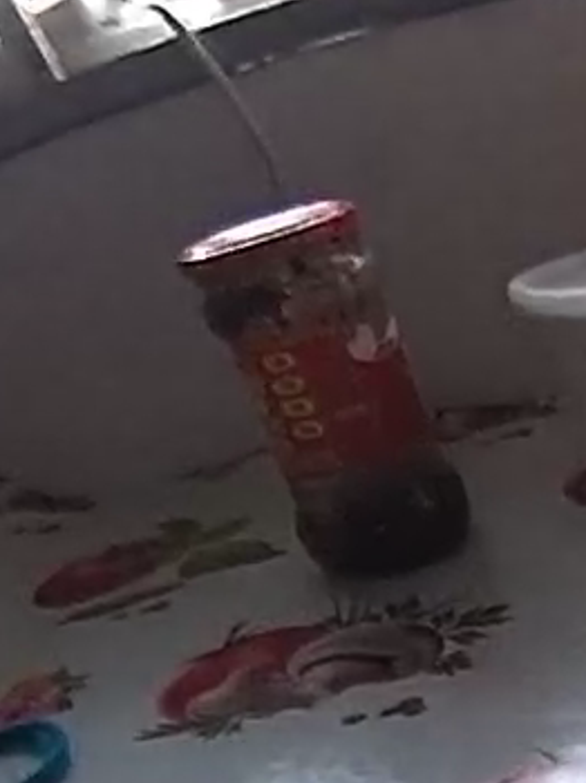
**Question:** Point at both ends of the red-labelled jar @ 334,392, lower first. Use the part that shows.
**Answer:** 402,571 and 259,217

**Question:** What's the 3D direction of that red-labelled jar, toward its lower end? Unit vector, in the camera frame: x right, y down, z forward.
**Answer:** x=0.33, y=0.92, z=0.22

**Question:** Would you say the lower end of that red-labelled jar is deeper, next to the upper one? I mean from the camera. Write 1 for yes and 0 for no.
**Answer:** 1

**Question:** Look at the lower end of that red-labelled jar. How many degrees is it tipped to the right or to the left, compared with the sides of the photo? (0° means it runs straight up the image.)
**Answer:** to the right by 22°

